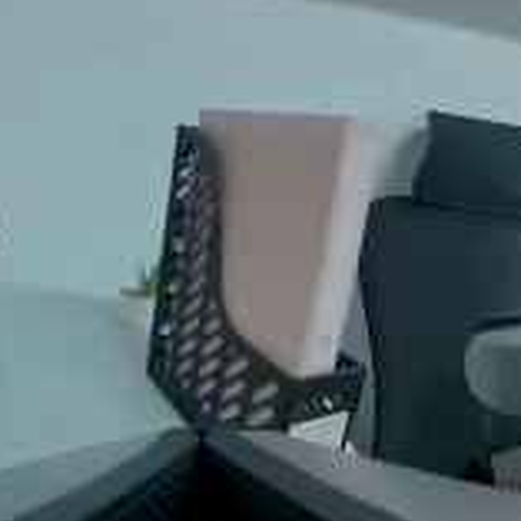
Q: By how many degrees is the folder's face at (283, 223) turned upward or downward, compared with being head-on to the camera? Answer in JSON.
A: {"direction": "up", "degrees": 3}
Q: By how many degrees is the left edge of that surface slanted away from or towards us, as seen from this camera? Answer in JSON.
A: {"direction": "away", "degrees": 51}
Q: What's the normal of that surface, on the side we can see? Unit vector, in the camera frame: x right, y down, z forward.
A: [-0.80, 0.00, -0.59]
